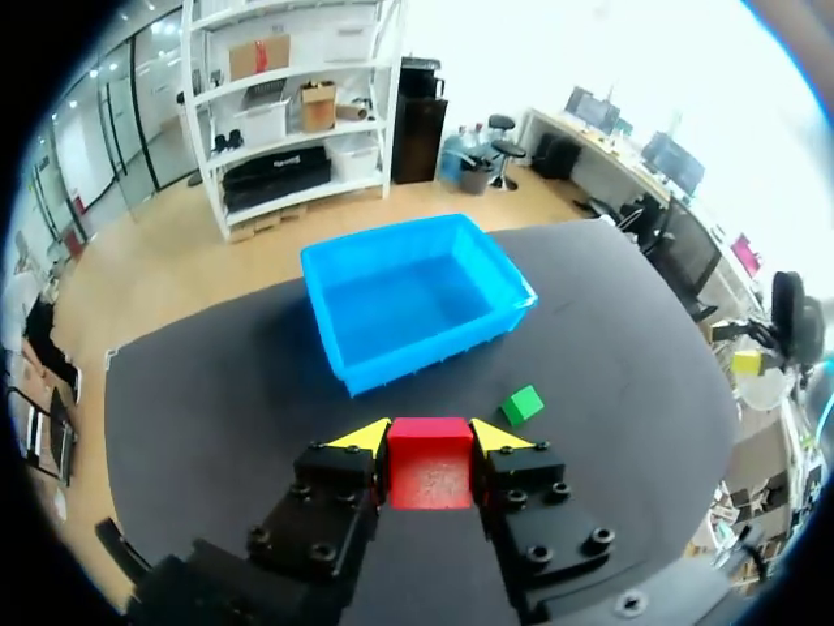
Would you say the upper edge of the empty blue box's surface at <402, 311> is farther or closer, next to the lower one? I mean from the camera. Farther
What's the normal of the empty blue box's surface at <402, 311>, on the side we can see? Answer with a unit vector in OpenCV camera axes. x=0.13, y=-0.56, z=-0.82
